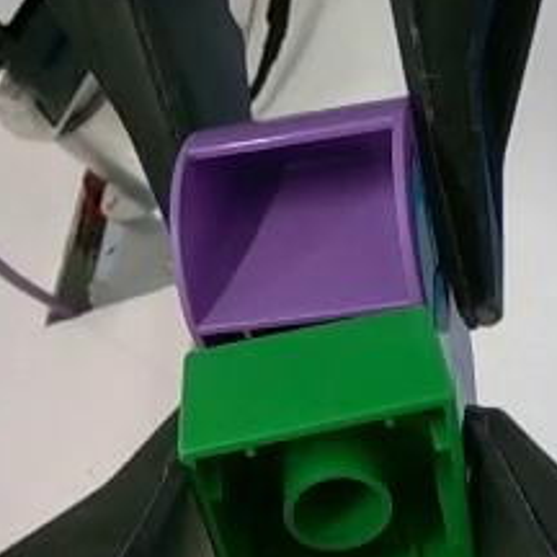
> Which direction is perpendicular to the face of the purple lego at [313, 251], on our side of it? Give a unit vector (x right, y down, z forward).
x=-0.31, y=-0.58, z=-0.75
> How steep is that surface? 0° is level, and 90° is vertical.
19°
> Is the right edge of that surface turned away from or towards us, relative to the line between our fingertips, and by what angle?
Towards us by 15°
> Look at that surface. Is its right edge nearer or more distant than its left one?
Nearer
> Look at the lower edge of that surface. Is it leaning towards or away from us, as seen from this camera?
Towards us
